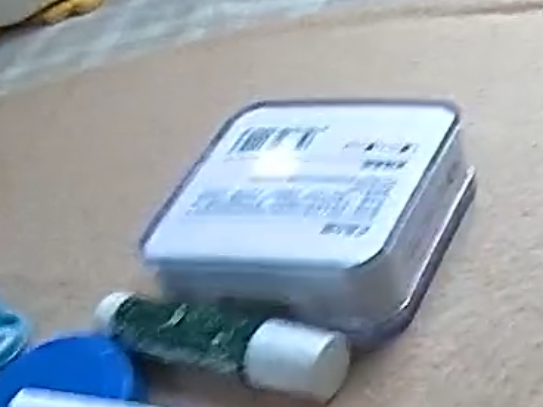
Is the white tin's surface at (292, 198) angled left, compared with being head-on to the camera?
Yes.

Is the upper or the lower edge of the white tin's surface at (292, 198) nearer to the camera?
The lower edge.

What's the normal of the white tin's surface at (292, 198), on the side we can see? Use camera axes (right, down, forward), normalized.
(-0.32, -0.75, -0.58)

